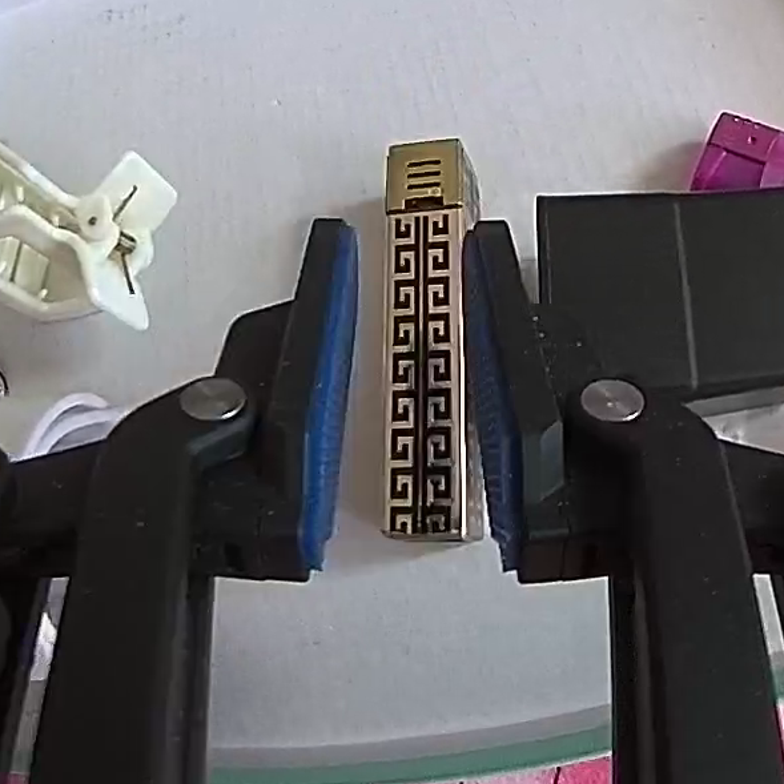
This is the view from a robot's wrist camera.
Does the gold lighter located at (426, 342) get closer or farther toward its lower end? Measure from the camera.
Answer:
Closer
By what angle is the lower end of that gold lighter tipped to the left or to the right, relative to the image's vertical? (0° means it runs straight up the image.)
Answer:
2 degrees right
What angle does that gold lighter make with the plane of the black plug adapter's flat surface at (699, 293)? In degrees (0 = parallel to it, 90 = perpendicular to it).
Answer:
1 degree
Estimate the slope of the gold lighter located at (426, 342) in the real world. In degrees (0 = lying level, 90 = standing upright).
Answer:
1 degree
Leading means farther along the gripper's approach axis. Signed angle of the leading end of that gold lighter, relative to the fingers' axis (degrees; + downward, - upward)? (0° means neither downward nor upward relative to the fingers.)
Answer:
-39
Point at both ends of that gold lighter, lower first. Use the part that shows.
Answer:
(432, 543) and (418, 140)
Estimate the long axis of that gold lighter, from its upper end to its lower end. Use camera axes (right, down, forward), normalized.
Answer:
x=0.02, y=0.98, z=-0.20
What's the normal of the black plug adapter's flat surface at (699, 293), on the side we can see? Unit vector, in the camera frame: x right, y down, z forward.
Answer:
x=-0.14, y=-0.20, z=-0.97
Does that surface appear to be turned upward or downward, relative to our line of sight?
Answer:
Up
